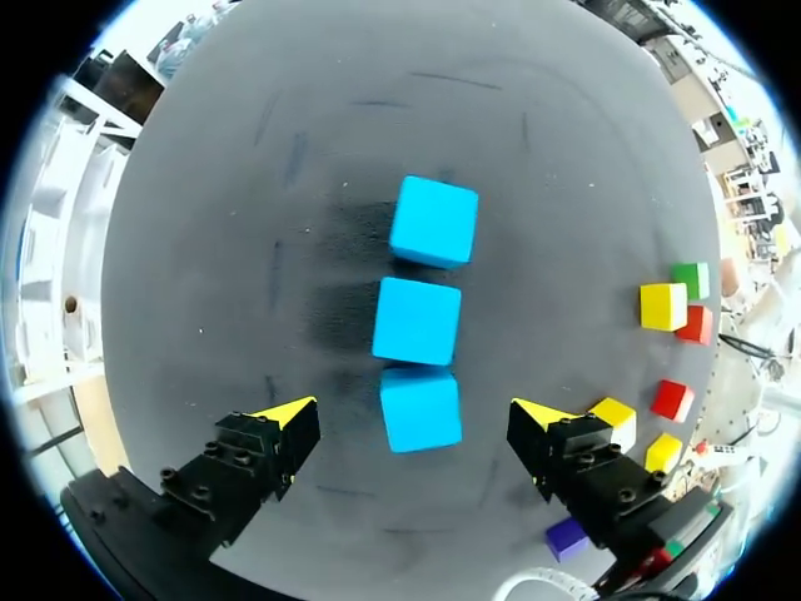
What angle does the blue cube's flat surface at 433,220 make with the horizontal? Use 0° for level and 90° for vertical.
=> 0°
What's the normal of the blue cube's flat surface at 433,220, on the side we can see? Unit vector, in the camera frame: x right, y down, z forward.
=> (0.03, 0.01, -1.00)
